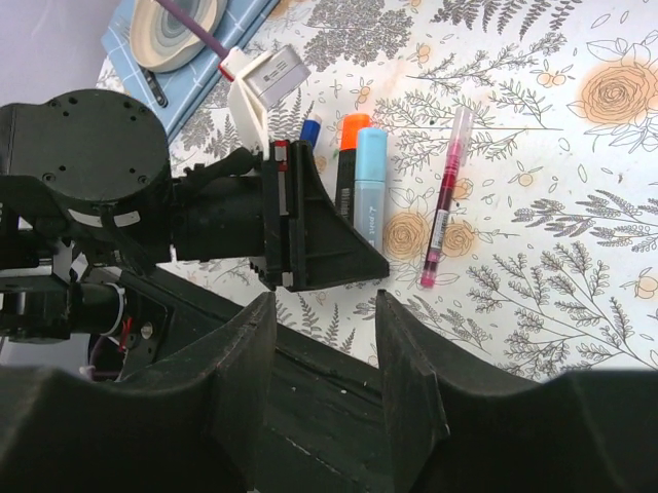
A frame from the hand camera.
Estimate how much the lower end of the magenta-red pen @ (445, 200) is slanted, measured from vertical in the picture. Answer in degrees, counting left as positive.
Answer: 13
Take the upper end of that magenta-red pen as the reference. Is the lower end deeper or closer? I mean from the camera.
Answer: Closer.
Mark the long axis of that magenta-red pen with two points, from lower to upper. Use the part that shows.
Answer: (424, 286) and (467, 107)
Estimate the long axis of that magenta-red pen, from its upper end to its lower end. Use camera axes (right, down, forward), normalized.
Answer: (-0.25, 0.97, -0.07)
